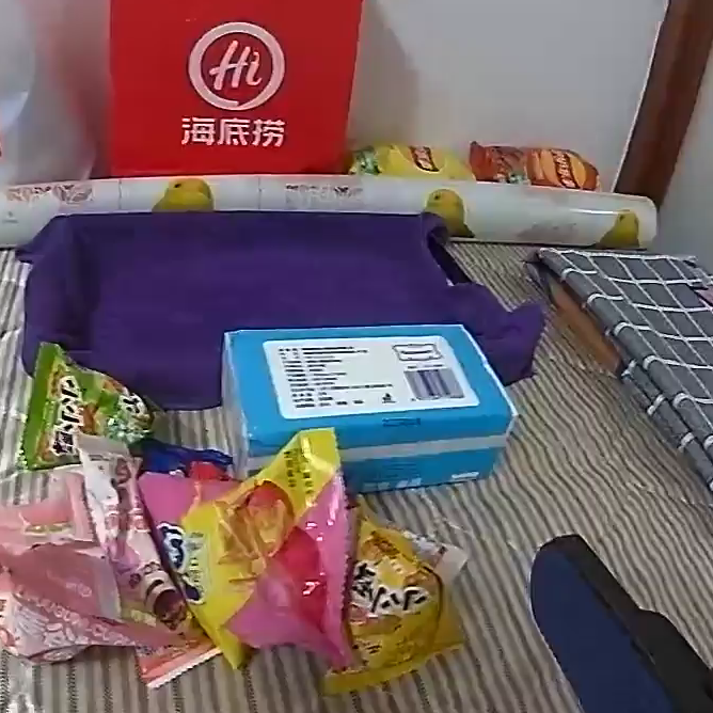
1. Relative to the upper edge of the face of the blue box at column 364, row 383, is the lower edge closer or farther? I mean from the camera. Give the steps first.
Normal (right, down, forward): (0.18, -0.76, -0.62)
Result: Closer.
